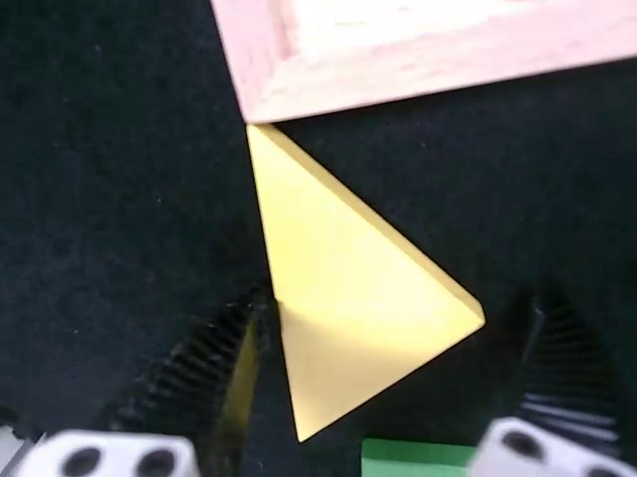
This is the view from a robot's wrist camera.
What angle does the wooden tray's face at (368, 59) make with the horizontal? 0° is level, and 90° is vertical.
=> 3°
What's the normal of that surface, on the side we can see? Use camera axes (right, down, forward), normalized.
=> x=-0.13, y=0.45, z=-0.88
